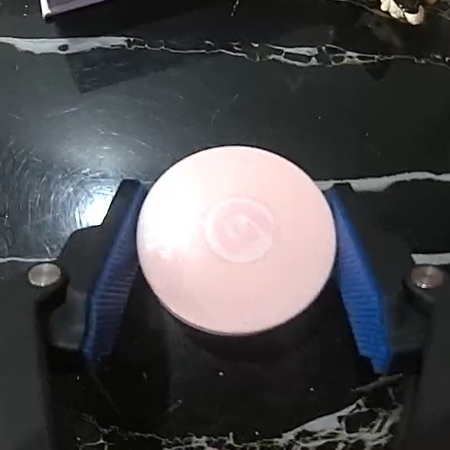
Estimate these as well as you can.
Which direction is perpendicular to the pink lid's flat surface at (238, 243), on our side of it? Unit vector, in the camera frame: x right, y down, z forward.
[-0.02, -0.29, -0.96]
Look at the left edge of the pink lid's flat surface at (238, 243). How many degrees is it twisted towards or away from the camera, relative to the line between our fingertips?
0 degrees.
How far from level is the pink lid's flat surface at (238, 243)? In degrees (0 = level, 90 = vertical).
4 degrees.
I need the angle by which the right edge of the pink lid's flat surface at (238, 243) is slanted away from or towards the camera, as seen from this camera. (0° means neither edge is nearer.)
0 degrees.
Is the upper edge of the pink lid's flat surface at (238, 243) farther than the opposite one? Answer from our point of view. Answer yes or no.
Yes.
